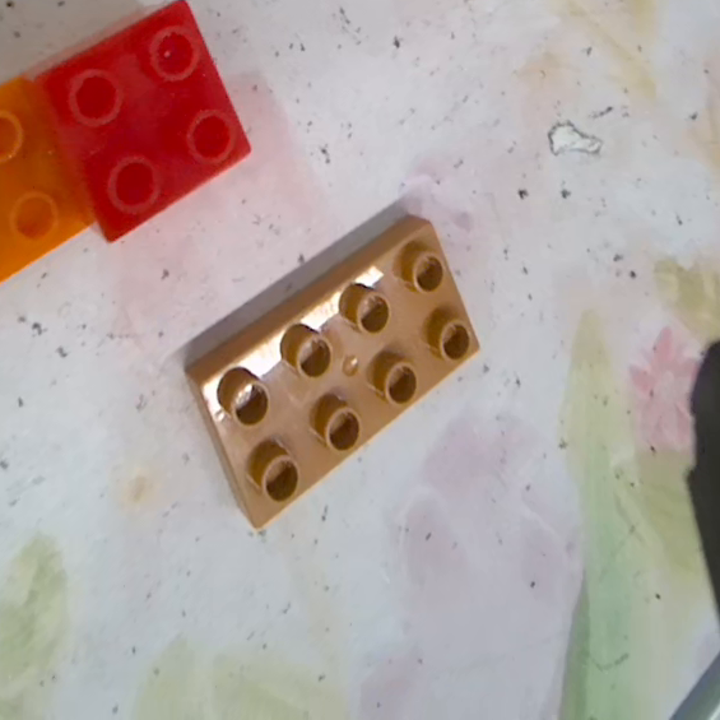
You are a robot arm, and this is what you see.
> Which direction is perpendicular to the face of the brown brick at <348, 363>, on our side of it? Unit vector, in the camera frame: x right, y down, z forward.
x=0.46, y=0.22, z=-0.86
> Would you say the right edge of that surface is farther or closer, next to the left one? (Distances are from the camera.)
Farther
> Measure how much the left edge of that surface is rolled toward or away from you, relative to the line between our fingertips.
Toward by 23°
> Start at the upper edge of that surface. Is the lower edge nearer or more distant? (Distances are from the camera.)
More distant
